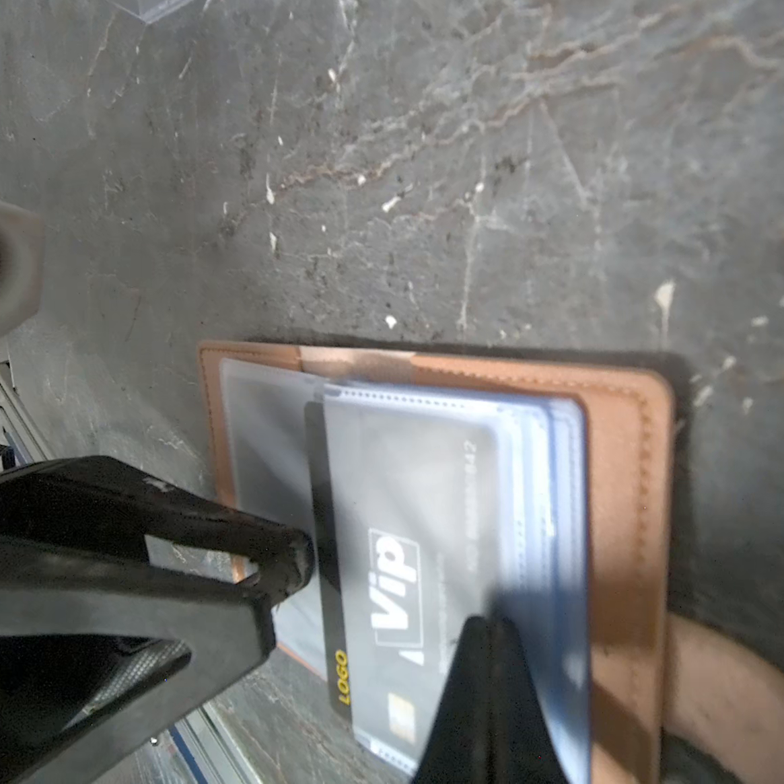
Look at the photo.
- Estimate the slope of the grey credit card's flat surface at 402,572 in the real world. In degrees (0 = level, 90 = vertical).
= 3 degrees
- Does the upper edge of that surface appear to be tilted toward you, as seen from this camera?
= yes
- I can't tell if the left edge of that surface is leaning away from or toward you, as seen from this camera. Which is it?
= away from me
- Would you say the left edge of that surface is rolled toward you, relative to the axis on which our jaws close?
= no
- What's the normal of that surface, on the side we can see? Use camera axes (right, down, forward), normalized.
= [-0.71, 0.15, -0.69]
